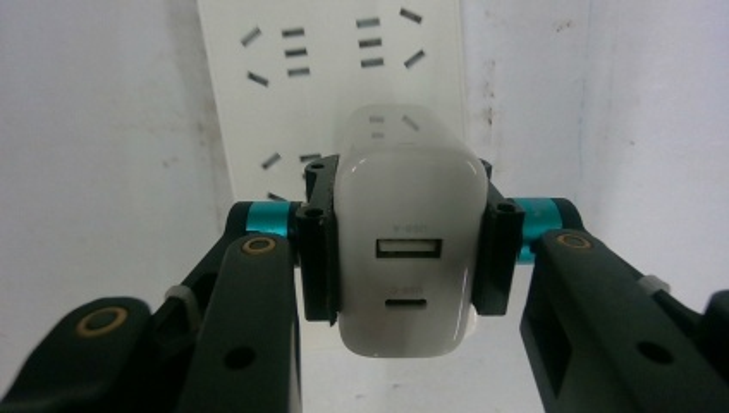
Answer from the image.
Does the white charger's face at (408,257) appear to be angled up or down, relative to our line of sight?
down

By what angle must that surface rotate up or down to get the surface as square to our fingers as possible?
turn it 3° up

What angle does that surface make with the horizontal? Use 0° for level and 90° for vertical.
10°

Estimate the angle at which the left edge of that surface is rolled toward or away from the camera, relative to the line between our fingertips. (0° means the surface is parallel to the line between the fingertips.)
1° away

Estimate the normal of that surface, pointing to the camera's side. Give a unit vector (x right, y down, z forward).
x=-0.01, y=0.36, z=-0.93

